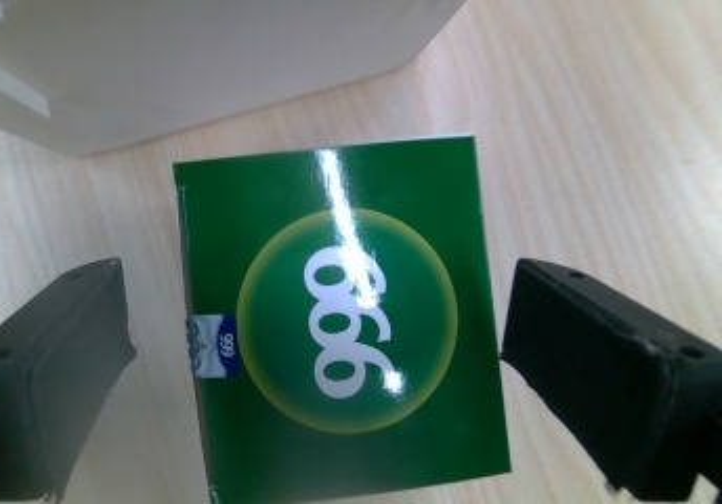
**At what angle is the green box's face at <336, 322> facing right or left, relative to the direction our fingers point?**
right by 1°

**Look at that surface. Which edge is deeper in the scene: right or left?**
right

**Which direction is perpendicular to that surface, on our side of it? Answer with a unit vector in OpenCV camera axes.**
x=0.21, y=-0.01, z=-0.98

